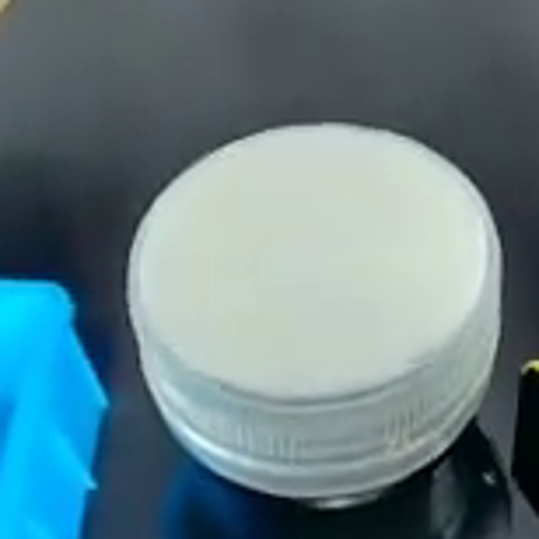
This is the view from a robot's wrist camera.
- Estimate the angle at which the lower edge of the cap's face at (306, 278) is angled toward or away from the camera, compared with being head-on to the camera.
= 33° toward.
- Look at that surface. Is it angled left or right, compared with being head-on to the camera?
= Left.
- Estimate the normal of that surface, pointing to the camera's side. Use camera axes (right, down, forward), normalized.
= [-0.16, -0.55, -0.82]
